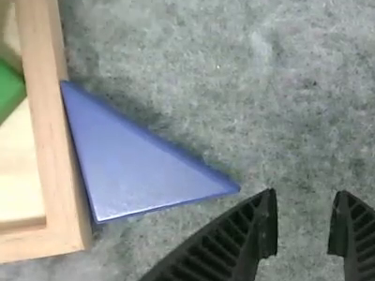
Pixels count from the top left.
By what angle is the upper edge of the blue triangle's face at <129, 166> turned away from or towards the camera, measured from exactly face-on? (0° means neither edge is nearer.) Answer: 4° towards
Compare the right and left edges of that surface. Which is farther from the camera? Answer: left
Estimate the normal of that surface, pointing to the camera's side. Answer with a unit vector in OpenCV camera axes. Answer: [-0.17, 0.01, -0.99]
